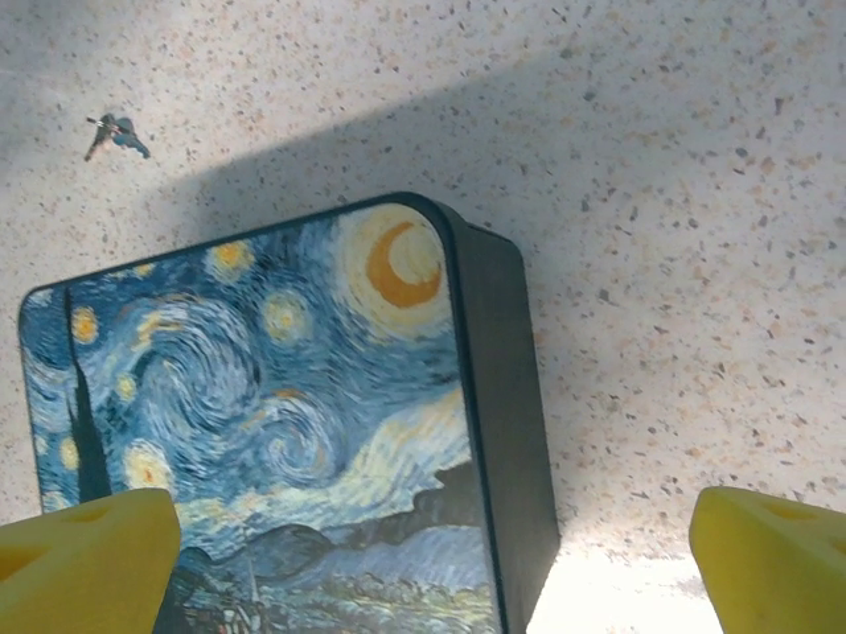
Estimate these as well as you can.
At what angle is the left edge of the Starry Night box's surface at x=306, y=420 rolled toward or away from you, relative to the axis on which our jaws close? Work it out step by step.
Normal (right, down, forward): x=-0.41, y=0.04, z=-0.91
Line between the fingertips: x=1.00, y=-0.01, z=-0.01
Result: 24° away.

